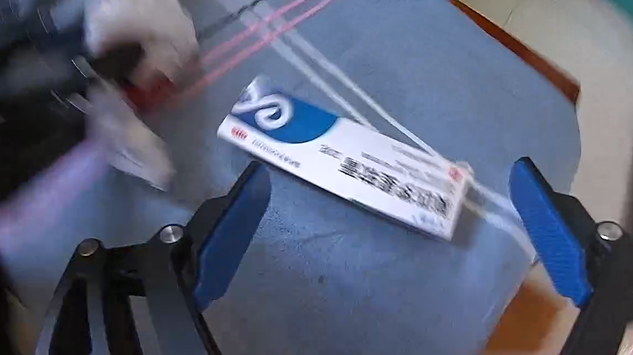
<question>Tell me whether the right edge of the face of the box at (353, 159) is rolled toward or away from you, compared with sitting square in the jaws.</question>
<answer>Away from me.</answer>
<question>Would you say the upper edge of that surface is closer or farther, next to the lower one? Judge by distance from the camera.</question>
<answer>Farther.</answer>
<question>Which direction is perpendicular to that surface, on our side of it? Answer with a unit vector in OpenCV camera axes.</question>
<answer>(-0.02, -0.25, -0.97)</answer>
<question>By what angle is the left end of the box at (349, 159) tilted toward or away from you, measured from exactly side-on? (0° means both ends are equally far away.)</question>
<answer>Away from me by 4°.</answer>
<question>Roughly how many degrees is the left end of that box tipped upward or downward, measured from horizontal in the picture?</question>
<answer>Upward by 24°.</answer>
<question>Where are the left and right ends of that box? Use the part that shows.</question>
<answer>(230, 101) and (473, 208)</answer>
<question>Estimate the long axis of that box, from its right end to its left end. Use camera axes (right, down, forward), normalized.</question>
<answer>(-0.90, -0.41, 0.13)</answer>
